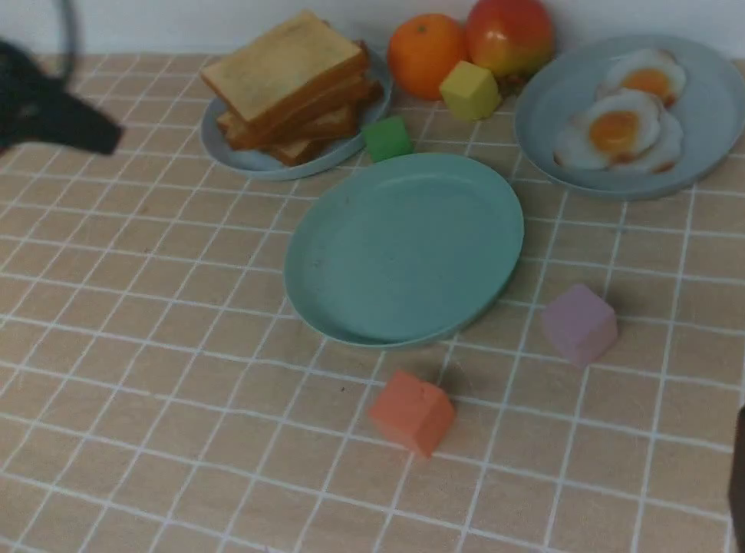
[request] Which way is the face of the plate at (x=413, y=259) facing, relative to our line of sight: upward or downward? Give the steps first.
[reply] Normal (right, down, forward): [-0.32, -0.59, -0.74]
Result: upward
